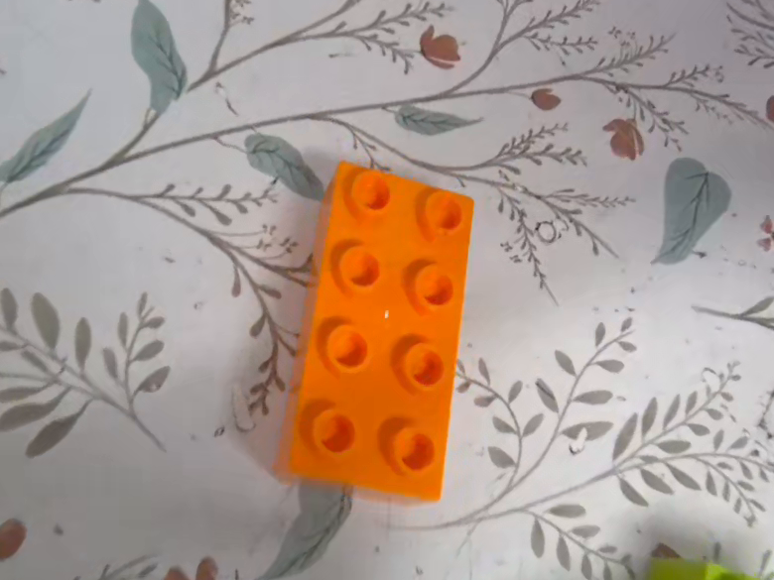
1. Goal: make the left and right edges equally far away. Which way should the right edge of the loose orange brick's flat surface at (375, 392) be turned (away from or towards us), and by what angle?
Turn it 15° towards us
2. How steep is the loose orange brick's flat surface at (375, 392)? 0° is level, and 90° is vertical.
2°
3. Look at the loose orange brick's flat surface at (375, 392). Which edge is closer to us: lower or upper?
The lower edge
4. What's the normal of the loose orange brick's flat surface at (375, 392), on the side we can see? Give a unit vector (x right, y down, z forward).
(0.27, -0.30, -0.91)
